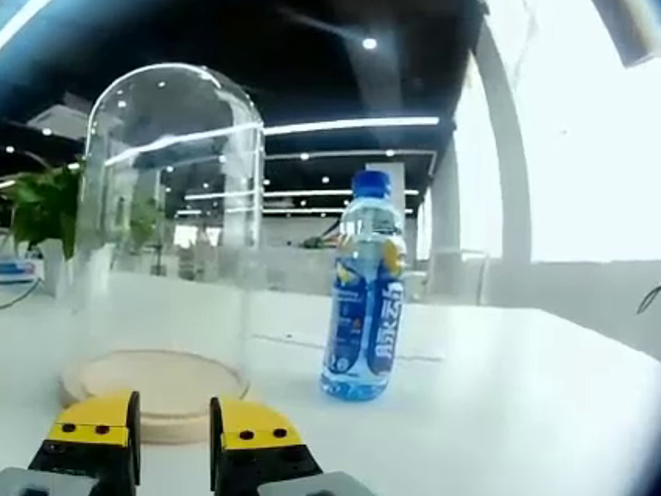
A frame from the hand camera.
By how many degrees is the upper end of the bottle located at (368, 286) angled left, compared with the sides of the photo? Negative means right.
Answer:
-5
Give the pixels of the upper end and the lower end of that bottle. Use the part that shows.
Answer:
(370, 170) and (349, 400)
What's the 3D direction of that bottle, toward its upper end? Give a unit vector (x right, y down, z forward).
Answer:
x=0.05, y=-1.00, z=0.04
